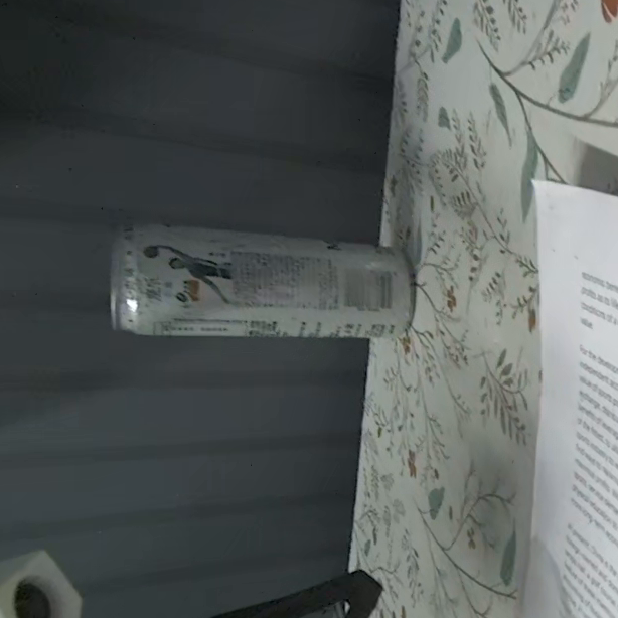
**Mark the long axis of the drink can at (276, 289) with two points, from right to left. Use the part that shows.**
(413, 297) and (109, 279)

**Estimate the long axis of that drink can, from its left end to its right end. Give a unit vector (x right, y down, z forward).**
[0.99, 0.02, 0.16]

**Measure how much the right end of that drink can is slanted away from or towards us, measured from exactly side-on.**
7 degrees away from us

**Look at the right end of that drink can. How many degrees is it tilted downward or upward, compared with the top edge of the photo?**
3 degrees downward

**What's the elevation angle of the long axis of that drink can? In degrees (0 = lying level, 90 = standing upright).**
90 degrees

